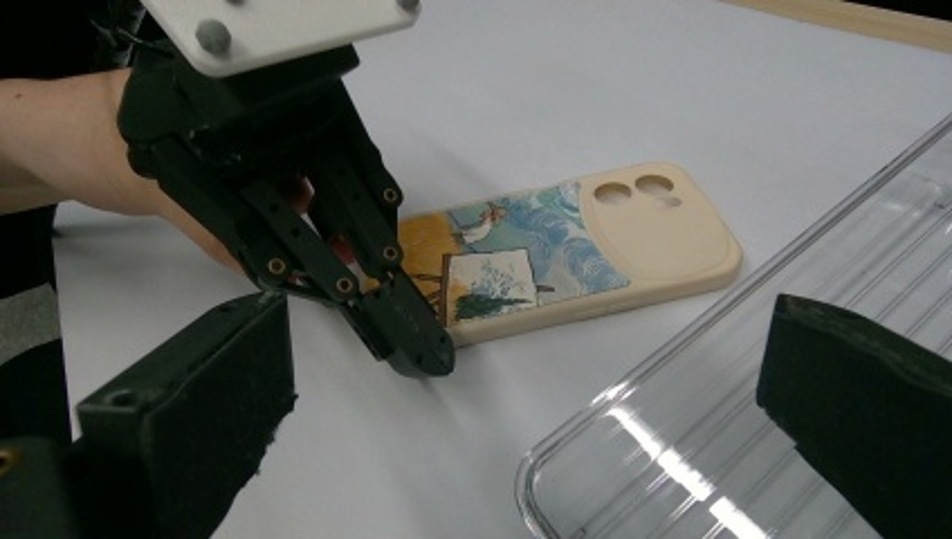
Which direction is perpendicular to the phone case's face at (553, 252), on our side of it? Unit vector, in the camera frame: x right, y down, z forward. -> (-0.14, -0.65, -0.75)
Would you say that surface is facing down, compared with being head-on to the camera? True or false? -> false
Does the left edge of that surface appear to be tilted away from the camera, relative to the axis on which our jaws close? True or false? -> true
